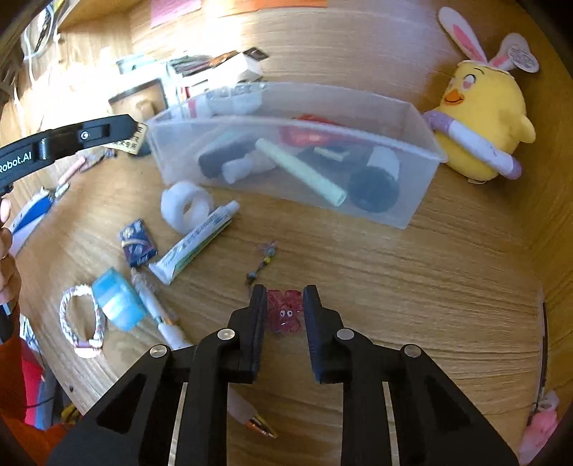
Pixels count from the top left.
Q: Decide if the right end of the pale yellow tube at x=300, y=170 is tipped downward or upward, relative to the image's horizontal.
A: Down.
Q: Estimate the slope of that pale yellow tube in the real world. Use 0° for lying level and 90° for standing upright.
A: 33°.
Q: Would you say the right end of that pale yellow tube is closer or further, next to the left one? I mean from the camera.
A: Further.
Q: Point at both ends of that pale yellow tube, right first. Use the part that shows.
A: x=343, y=202 and x=256, y=140
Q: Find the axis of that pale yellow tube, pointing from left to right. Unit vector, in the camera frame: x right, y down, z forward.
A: x=0.82, y=0.53, z=0.24
